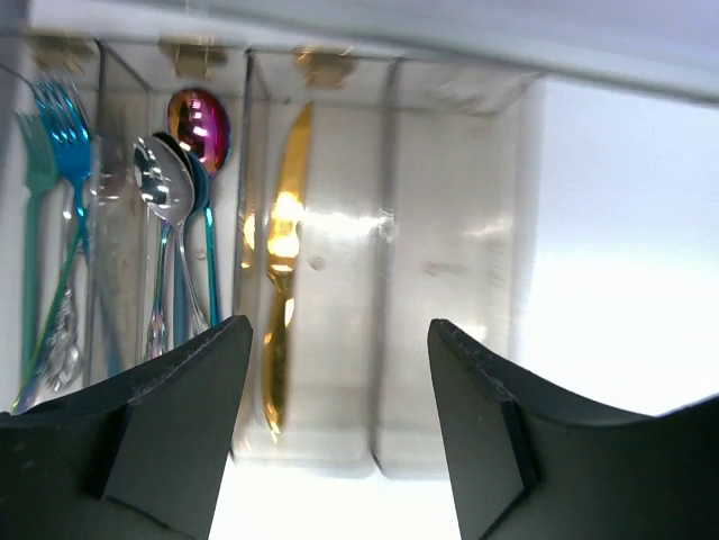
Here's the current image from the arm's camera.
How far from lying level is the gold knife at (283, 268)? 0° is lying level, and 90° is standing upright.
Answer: 0 deg.
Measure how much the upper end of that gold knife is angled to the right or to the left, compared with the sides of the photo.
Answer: Right by 5 deg.
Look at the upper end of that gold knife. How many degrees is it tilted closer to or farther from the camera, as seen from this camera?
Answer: Farther by 1 deg.
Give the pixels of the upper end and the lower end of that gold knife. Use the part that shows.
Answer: (299, 101) and (269, 434)
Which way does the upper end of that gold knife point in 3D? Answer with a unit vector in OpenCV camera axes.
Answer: [0.09, -1.00, 0.02]
